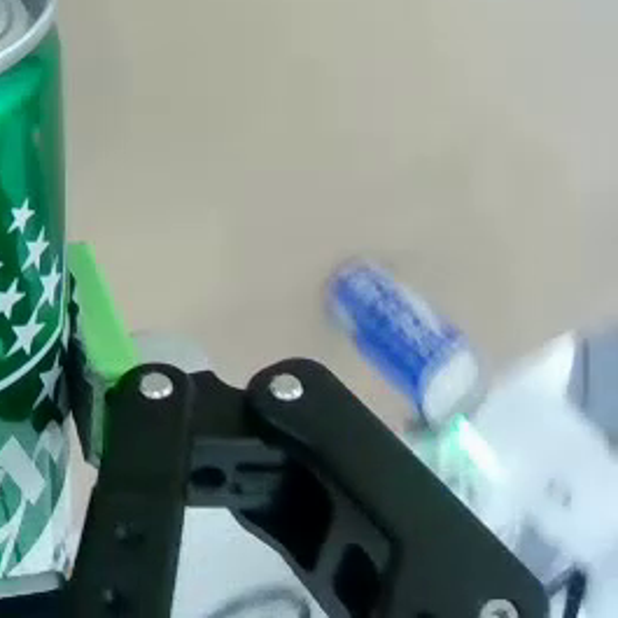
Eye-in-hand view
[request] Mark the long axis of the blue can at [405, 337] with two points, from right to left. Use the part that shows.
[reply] [472, 404] and [336, 271]
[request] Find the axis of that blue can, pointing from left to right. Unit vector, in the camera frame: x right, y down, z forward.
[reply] (0.52, 0.53, -0.67)
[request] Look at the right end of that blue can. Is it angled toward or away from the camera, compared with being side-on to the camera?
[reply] Toward.
